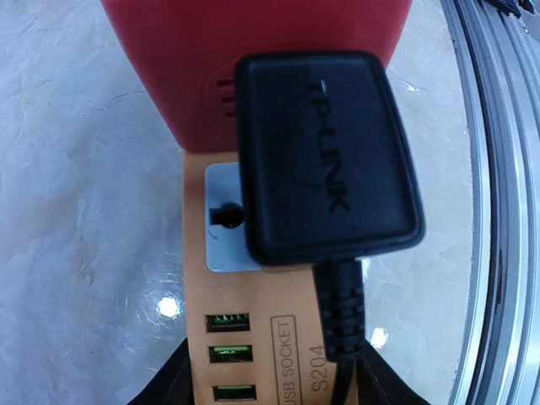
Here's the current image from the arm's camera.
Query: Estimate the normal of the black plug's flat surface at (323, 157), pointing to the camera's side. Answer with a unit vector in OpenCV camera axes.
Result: (-0.01, -0.15, -0.99)
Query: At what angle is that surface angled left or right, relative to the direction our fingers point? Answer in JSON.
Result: {"direction": "none", "degrees": 0}
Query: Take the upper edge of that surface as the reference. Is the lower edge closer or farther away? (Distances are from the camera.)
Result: closer
